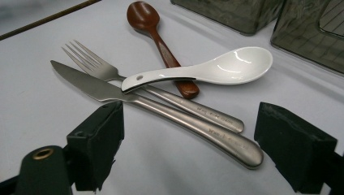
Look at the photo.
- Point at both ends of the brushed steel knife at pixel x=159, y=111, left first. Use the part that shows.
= x=47, y=66 and x=265, y=153
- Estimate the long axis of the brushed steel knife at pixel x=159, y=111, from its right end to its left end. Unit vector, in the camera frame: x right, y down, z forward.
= (-0.88, -0.31, 0.36)
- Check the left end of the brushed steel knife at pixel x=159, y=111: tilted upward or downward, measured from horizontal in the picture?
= up
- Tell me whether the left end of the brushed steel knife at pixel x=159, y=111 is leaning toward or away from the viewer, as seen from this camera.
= away
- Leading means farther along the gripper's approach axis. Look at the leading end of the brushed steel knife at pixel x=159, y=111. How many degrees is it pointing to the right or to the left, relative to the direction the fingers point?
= 63° left
